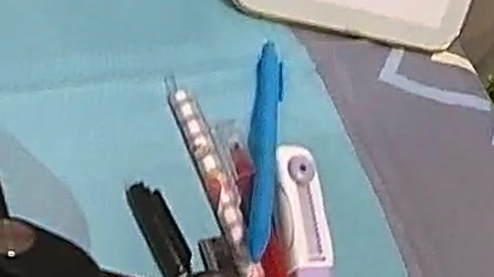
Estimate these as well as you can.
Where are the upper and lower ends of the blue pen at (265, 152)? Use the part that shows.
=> (267, 42) and (256, 260)
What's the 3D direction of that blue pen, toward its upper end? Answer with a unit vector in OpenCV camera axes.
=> x=0.03, y=-0.73, z=0.69
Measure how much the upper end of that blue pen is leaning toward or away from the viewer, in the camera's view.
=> Away by 43°.
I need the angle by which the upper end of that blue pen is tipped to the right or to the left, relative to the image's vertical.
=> Right by 3°.
